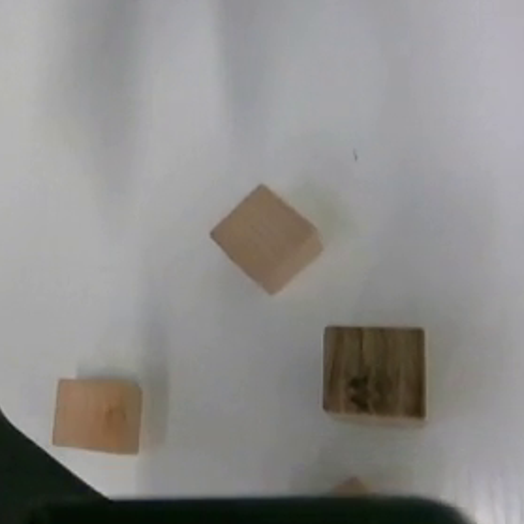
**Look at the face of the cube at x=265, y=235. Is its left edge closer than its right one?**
nope

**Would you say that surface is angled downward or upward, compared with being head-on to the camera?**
upward

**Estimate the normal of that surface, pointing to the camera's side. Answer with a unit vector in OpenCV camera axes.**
[-0.16, -0.24, -0.96]

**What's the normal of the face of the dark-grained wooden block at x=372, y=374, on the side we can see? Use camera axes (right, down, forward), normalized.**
[-0.16, -0.24, -0.96]

